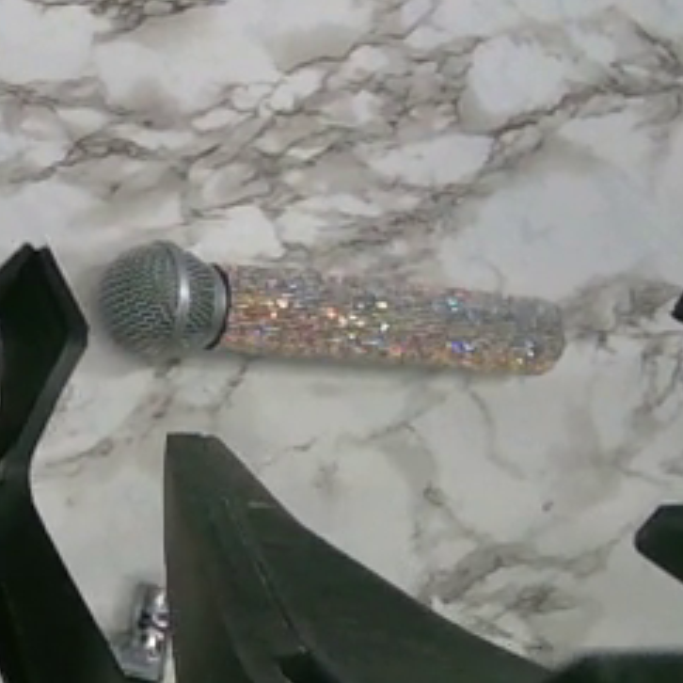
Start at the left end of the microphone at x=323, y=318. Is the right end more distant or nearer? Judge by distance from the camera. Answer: more distant
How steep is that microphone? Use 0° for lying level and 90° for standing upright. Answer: 4 degrees
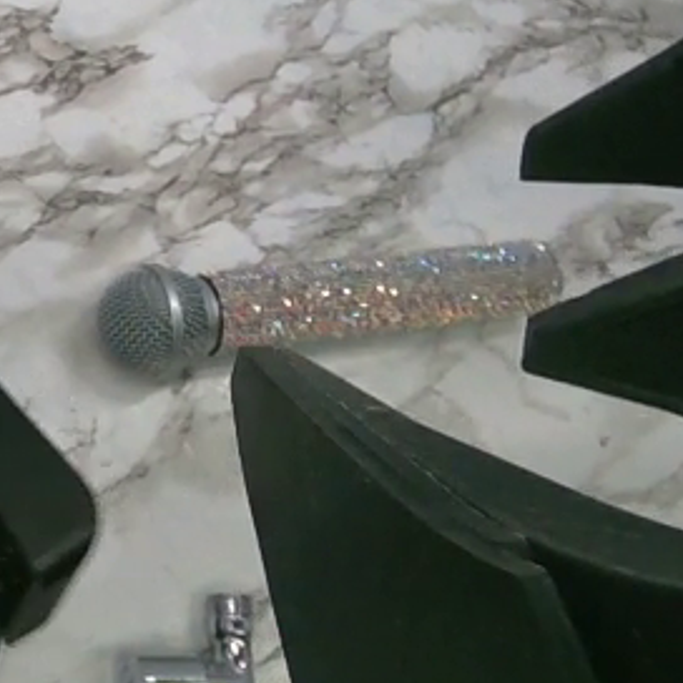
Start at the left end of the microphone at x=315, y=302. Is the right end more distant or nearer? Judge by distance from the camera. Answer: more distant
